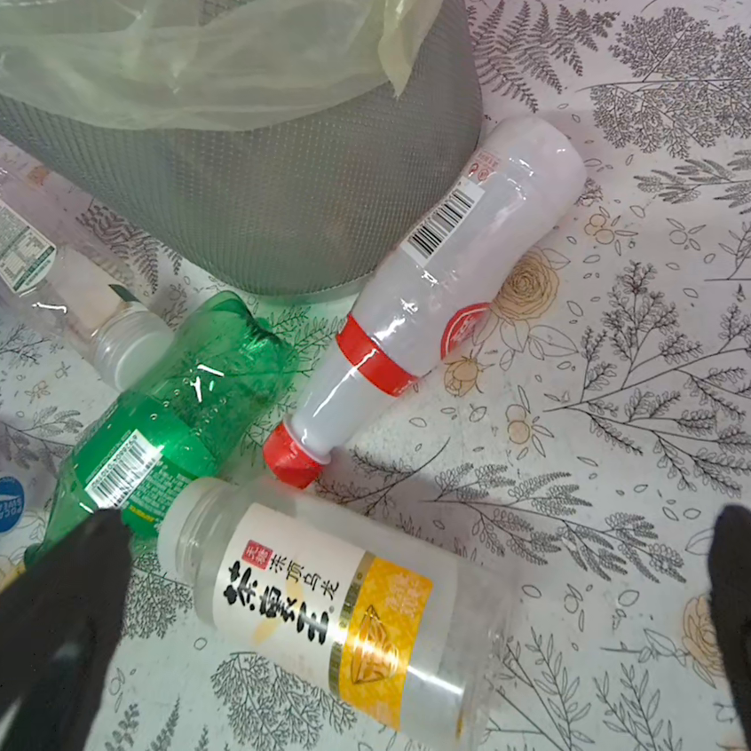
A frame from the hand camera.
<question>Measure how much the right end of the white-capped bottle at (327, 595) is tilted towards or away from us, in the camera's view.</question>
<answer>Towards us by 22°</answer>
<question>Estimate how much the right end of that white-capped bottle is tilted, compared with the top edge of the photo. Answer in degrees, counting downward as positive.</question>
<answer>26</answer>
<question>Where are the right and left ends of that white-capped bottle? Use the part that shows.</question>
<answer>(497, 679) and (165, 516)</answer>
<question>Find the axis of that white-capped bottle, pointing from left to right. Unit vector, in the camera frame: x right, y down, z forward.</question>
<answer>[0.88, 0.26, -0.39]</answer>
